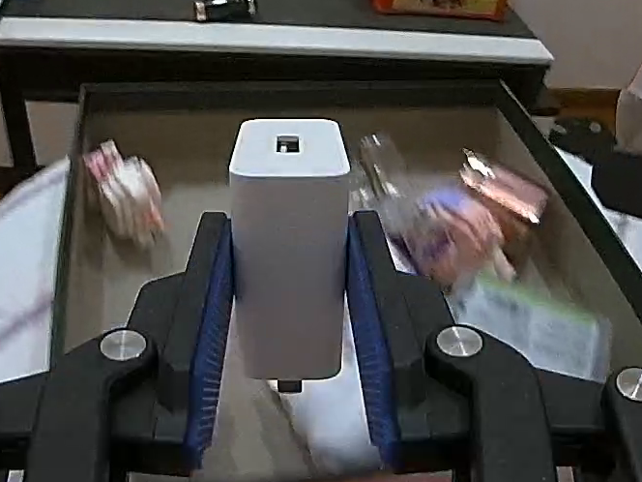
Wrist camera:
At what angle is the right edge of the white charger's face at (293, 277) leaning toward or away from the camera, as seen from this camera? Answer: Away from the camera by 2 degrees.
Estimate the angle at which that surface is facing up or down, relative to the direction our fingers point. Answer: 0 degrees.
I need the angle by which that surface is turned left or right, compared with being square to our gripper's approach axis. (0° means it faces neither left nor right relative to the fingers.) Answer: 0 degrees.
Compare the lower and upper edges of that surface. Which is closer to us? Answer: The upper edge.
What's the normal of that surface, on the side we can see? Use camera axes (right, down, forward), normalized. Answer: [0.07, 0.52, -0.85]
